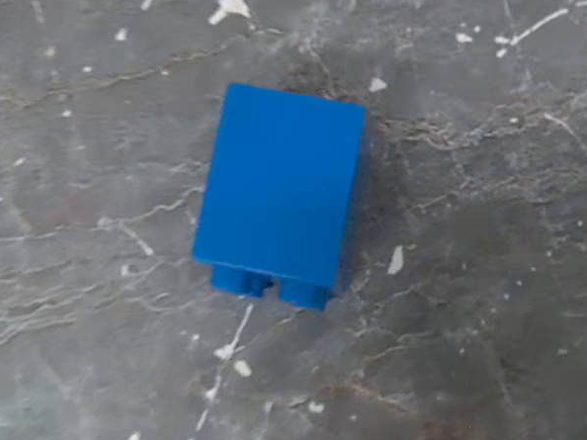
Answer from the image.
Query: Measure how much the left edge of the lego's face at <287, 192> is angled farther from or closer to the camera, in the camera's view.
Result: 8° farther from the camera
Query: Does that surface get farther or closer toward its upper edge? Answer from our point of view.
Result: farther
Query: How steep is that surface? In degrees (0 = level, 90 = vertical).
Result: 2°
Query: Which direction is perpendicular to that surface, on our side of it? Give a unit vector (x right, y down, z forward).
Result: [-0.13, -0.19, -0.97]
